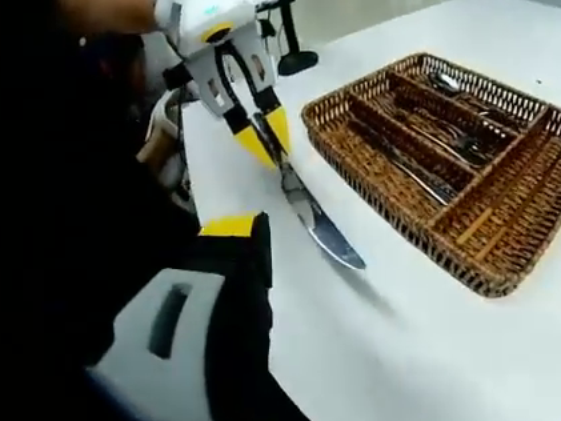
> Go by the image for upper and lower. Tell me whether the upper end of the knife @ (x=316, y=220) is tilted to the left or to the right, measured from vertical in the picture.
to the left
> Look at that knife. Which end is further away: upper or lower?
the upper end
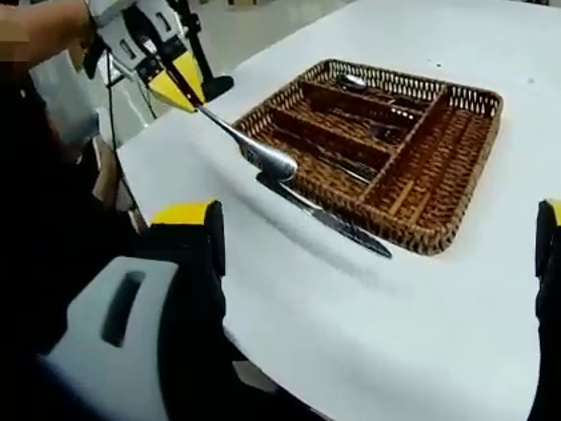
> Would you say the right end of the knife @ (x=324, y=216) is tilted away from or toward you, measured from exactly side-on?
toward me
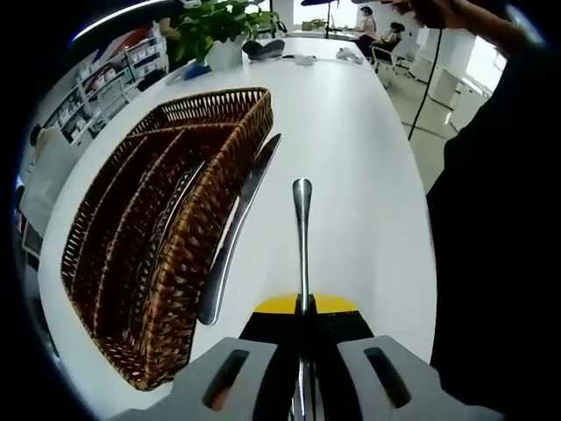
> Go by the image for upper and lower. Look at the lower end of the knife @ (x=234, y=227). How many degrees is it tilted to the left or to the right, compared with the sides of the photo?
21 degrees to the left
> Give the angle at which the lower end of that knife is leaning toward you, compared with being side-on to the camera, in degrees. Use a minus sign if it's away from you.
28
